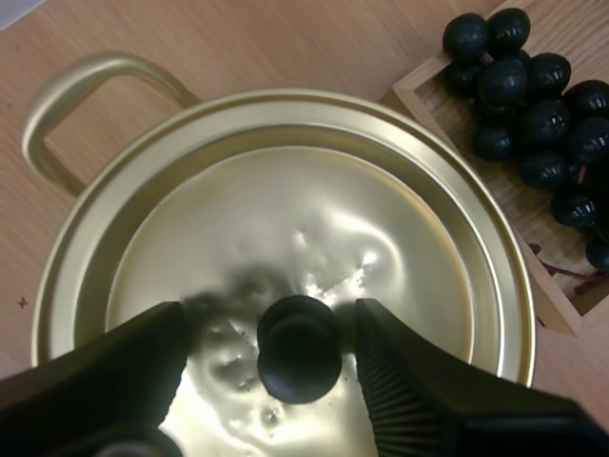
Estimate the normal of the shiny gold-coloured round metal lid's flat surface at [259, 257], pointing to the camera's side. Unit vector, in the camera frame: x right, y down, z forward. [0.06, 0.00, -1.00]
